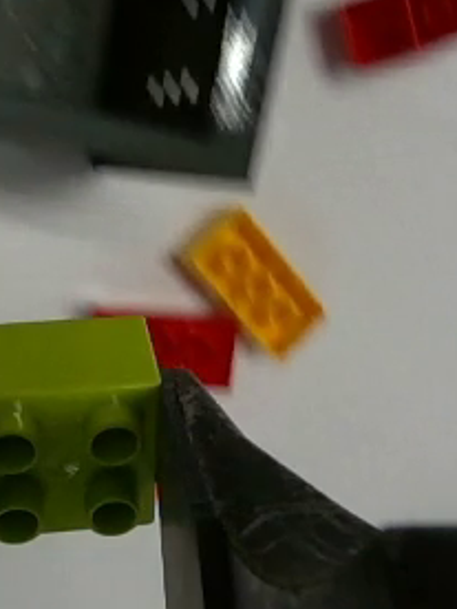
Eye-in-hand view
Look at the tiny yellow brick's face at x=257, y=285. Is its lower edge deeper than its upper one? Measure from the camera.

Yes.

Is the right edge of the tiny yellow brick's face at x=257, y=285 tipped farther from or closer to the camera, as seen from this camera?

Farther from the camera.

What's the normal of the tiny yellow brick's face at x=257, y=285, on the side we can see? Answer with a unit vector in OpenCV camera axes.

x=0.40, y=0.16, z=-0.90

